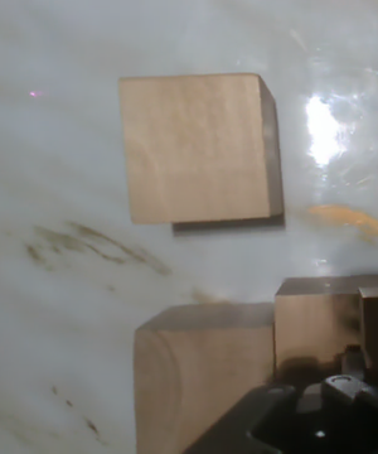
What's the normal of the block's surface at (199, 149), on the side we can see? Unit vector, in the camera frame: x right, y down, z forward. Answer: (-0.23, 0.06, -0.97)
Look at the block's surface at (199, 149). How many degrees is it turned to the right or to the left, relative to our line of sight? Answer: 12 degrees left
